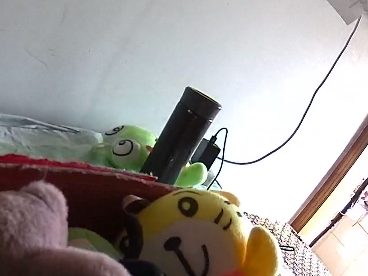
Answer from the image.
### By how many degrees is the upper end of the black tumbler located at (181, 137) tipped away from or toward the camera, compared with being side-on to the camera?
13° toward

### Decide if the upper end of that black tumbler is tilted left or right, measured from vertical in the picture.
Right

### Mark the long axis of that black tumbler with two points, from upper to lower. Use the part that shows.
(206, 95) and (155, 180)

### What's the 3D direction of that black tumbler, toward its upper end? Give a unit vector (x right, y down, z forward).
[0.50, -0.83, -0.22]

